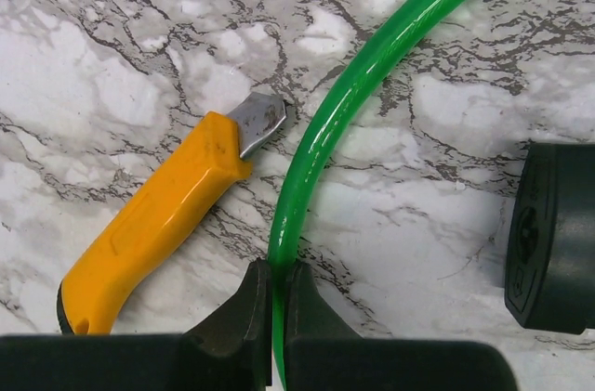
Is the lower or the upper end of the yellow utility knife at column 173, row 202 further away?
Lower.
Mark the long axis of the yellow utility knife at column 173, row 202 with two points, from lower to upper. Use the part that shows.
column 57, row 328 and column 275, row 93
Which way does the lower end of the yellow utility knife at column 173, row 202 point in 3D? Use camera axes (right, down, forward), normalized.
(-0.71, 0.67, 0.21)
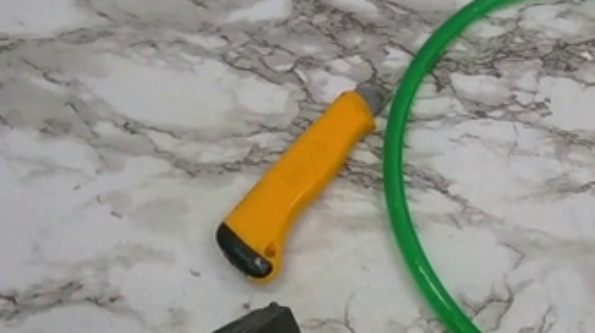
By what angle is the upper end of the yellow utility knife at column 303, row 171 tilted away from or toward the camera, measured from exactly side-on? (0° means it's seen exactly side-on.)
Away by 24 degrees.
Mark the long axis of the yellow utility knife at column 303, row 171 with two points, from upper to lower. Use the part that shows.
column 377, row 85 and column 227, row 262
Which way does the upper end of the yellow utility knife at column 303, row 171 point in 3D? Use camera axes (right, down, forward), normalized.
(0.59, -0.71, 0.40)
